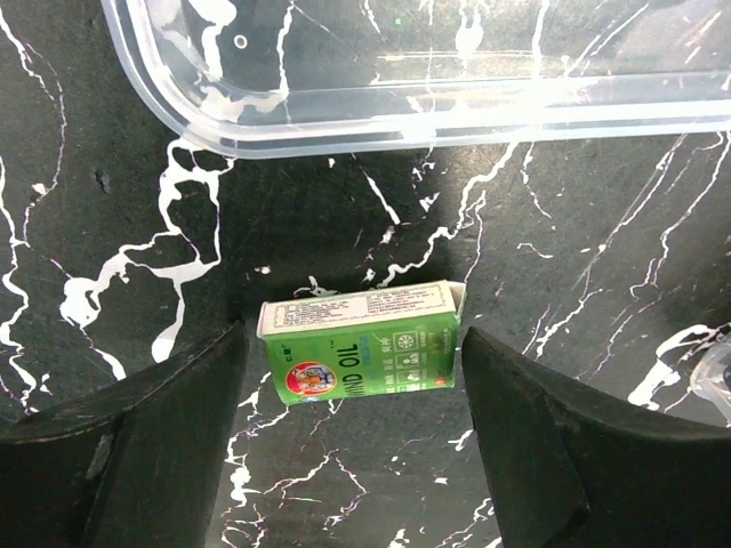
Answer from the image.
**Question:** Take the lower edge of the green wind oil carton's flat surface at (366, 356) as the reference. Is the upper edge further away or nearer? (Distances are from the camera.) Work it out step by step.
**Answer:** Normal (right, down, forward): x=0.05, y=0.54, z=-0.84
Result: nearer

